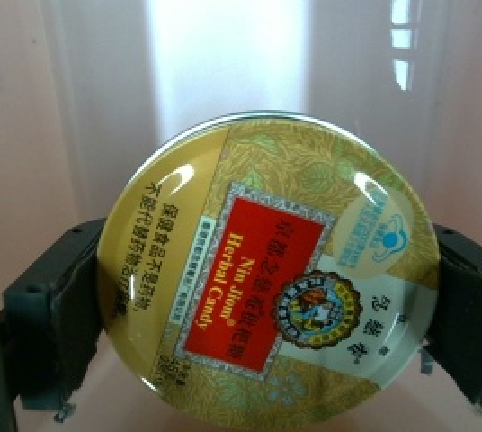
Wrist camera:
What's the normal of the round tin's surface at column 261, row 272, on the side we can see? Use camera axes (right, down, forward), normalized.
(0.02, 0.28, -0.96)
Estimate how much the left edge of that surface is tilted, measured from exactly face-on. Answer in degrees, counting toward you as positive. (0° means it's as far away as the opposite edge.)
4
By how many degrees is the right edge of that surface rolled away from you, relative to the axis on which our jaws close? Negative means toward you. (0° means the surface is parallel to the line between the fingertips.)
-2
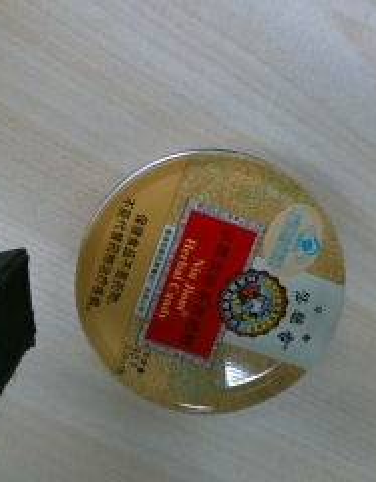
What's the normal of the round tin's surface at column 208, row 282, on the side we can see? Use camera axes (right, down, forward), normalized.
(0.08, 0.16, -0.98)
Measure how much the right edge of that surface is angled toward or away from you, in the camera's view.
7 degrees away from me
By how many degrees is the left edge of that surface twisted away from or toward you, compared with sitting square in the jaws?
3 degrees toward me
